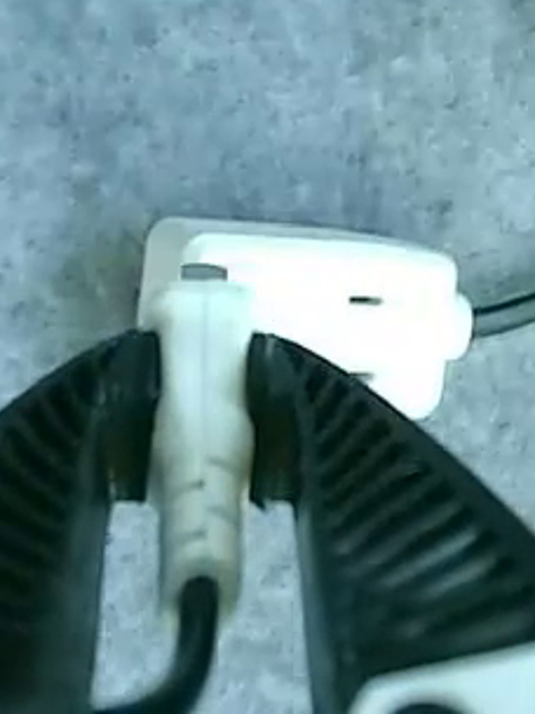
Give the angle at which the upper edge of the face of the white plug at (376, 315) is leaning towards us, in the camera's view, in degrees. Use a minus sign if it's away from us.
16

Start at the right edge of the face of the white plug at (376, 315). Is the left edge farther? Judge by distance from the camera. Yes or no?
no

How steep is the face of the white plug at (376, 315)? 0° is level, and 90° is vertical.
2 deg

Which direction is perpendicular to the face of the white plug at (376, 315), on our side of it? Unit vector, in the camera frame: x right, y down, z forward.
[0.38, 0.28, -0.88]

